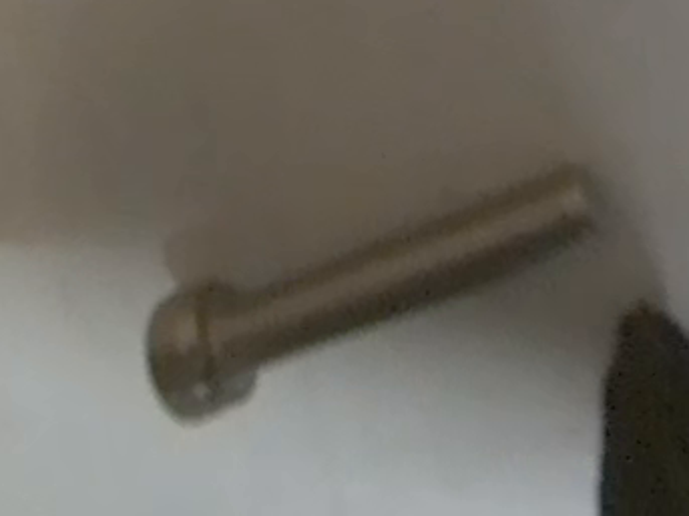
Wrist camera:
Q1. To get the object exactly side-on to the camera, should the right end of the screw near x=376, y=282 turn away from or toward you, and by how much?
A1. Turn it 29 degrees away from me

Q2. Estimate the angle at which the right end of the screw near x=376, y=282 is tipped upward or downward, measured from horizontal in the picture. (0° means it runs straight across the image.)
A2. 21 degrees up

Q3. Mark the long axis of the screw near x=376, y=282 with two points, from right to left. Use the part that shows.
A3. x=597, y=195 and x=150, y=370

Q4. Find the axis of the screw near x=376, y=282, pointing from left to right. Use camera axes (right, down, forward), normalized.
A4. [0.83, -0.29, -0.48]

